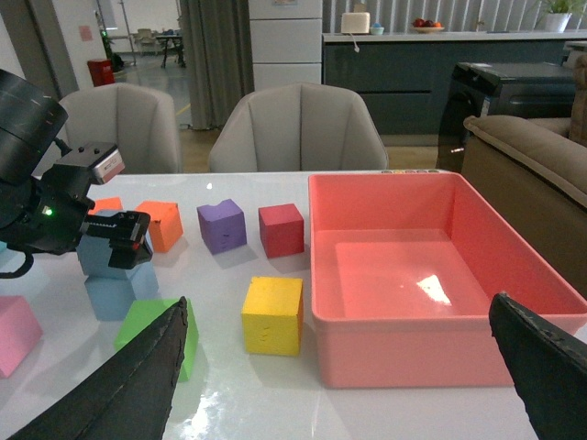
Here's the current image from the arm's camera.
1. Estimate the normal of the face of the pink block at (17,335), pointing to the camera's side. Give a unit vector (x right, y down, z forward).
(1.00, 0.00, 0.00)
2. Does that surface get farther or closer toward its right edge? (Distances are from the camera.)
Farther.
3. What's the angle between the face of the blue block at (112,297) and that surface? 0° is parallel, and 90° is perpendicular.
89°.
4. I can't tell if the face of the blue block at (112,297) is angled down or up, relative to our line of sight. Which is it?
Down.
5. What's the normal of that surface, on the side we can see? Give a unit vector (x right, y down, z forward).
(0.01, 0.51, -0.86)
